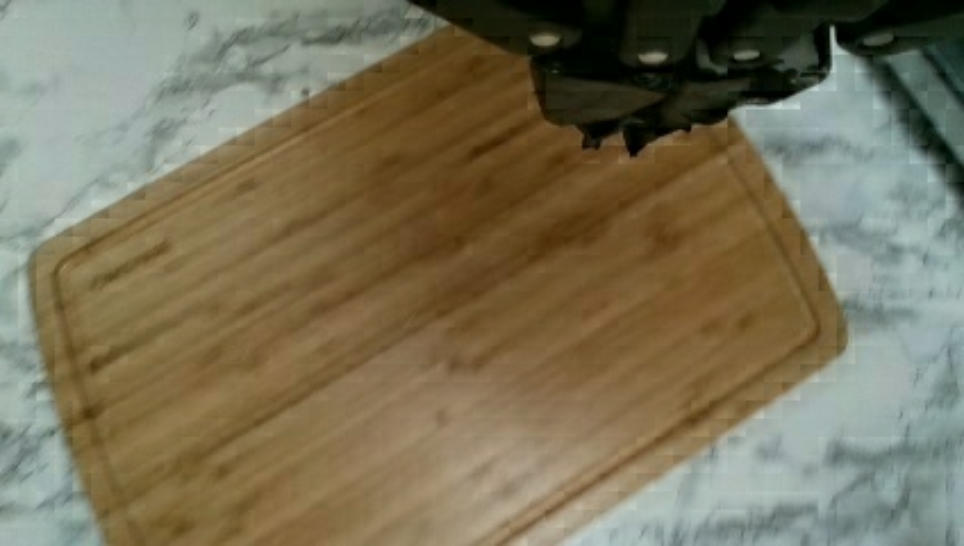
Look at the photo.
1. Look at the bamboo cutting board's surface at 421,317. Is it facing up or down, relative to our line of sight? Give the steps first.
Normal (right, down, forward): [-0.01, -0.24, -0.97]
Result: Up
